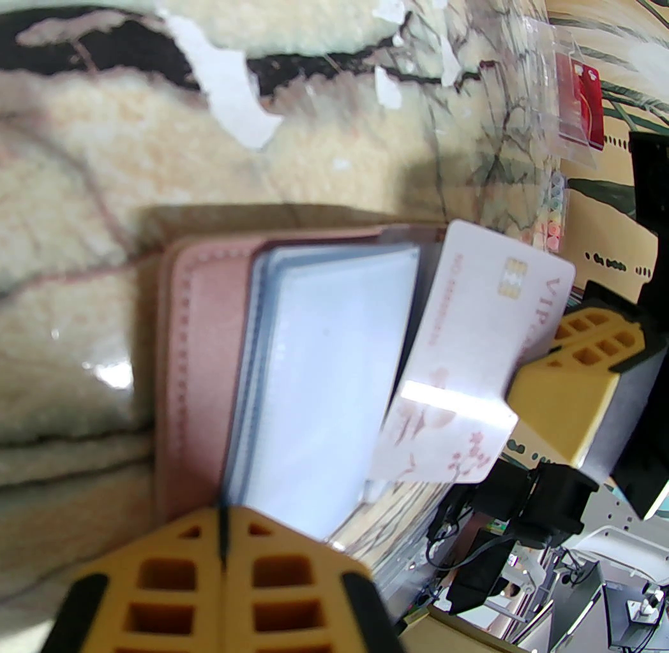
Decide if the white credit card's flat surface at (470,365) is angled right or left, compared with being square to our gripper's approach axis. left
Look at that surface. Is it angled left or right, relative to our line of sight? right
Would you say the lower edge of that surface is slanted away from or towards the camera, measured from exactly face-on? away from the camera
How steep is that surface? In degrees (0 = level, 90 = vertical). 46°
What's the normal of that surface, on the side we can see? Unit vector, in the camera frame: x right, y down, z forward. (0.11, 0.40, -0.91)
